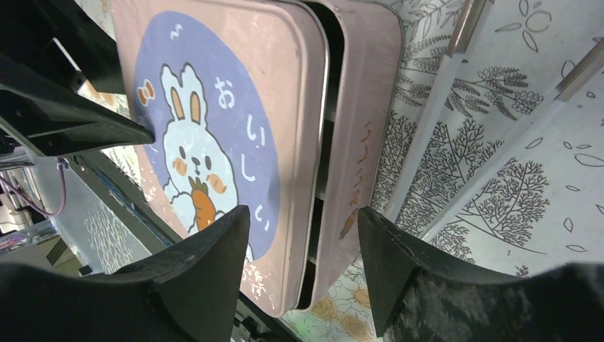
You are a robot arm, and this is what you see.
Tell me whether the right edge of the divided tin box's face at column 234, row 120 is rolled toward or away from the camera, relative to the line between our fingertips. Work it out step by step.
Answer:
Normal (right, down, forward): [-0.68, 0.32, -0.66]
Line between the fingertips: [1.00, -0.01, -0.02]
Result: Toward the camera.
